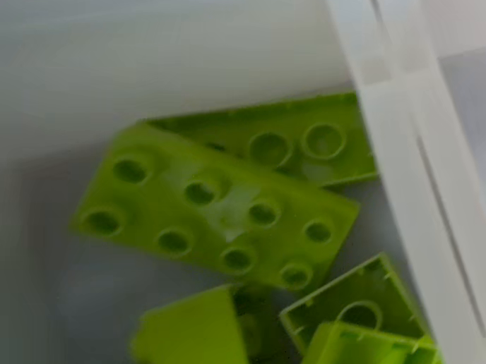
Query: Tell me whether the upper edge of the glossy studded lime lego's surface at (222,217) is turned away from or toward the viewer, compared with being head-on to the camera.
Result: toward
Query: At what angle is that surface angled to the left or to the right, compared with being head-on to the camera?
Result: 16 degrees left
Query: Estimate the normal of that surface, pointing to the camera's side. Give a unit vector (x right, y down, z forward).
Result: (-0.25, 0.25, -0.93)
